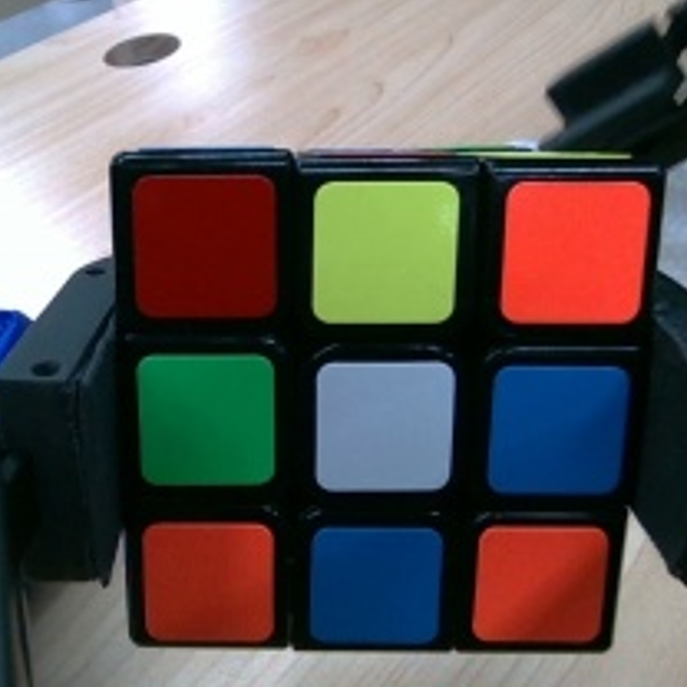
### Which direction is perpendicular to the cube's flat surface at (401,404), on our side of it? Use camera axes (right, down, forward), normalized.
(0.05, 0.20, -0.98)

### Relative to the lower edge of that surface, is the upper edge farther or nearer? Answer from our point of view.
nearer

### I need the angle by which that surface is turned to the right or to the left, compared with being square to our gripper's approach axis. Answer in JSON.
{"direction": "left", "degrees": 2}

